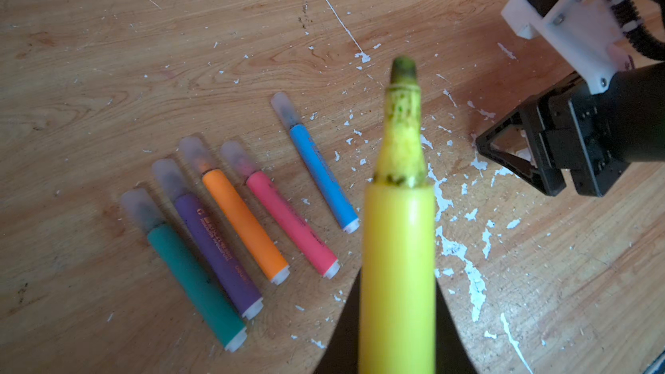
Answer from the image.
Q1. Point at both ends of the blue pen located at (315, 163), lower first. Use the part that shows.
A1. (354, 230) and (275, 94)

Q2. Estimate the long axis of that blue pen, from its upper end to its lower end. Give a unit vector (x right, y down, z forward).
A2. x=0.52, y=0.82, z=-0.21

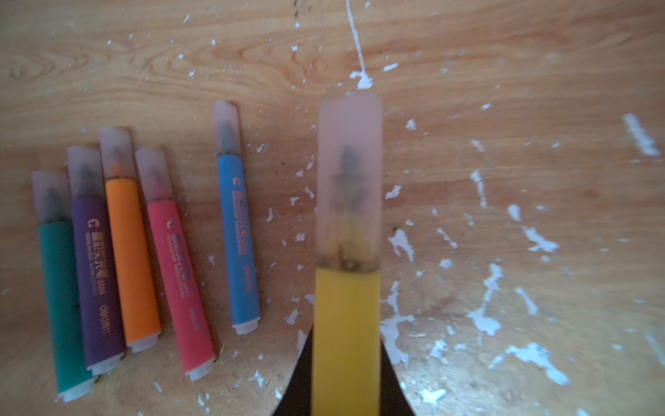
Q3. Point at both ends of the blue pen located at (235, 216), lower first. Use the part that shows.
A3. (247, 333) and (223, 101)

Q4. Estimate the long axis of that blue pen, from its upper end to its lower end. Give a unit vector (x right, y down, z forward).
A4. x=0.20, y=0.96, z=-0.19

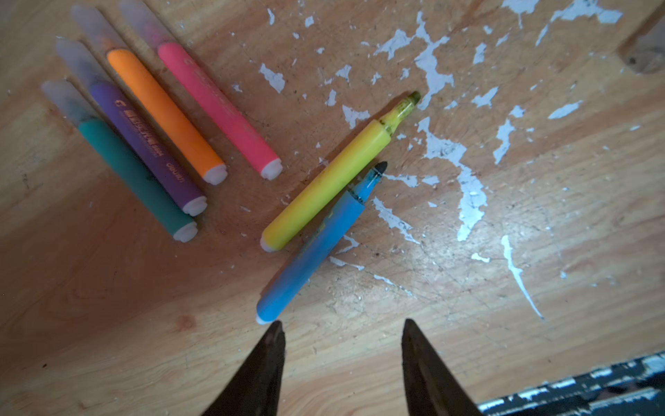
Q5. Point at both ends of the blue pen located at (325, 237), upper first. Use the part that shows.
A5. (385, 161) and (259, 323)

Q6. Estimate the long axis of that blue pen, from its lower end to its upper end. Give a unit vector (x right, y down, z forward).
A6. x=0.62, y=-0.76, z=-0.21

